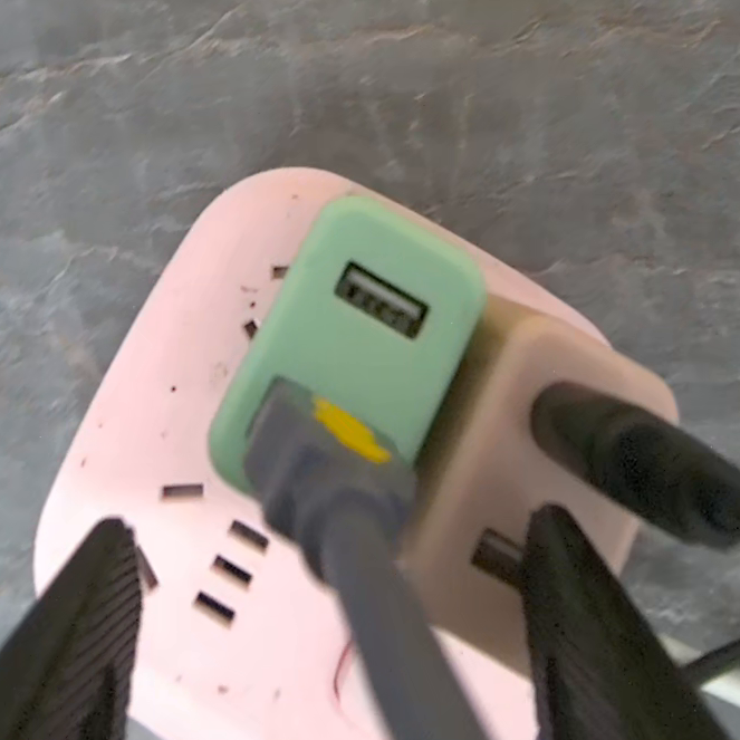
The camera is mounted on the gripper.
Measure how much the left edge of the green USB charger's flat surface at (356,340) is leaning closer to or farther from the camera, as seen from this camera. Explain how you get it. Normal (right, down, forward): [0.09, -0.01, -1.00]
Result: closer by 4°
